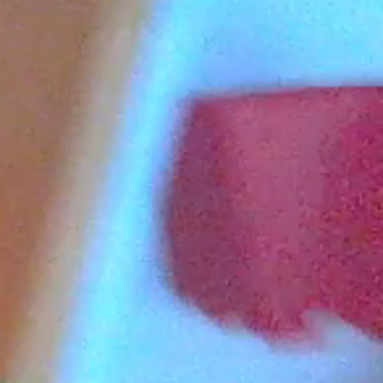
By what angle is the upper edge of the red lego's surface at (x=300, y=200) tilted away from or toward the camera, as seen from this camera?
toward by 4°
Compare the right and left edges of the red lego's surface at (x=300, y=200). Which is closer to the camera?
left
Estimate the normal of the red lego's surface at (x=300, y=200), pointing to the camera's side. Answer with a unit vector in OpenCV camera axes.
x=0.39, y=0.06, z=-0.92
